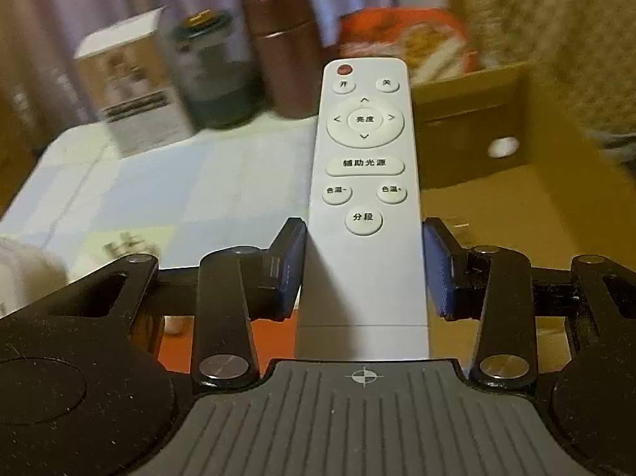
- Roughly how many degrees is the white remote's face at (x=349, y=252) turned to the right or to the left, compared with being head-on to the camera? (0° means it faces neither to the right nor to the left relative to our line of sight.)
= To the left by 3 deg
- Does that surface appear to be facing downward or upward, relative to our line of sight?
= Upward
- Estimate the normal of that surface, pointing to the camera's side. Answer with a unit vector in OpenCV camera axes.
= [-0.09, -0.51, -0.86]
